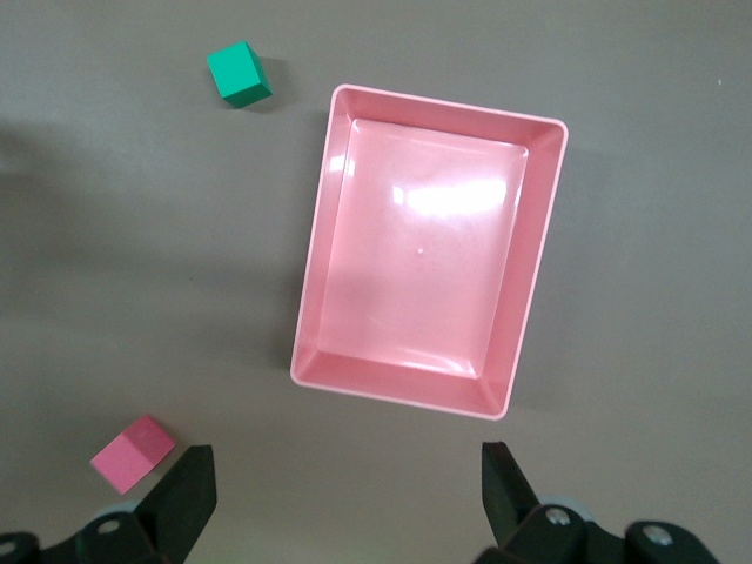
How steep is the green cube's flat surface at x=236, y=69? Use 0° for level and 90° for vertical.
0 degrees
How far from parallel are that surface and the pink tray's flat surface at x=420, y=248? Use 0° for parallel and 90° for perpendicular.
0 degrees
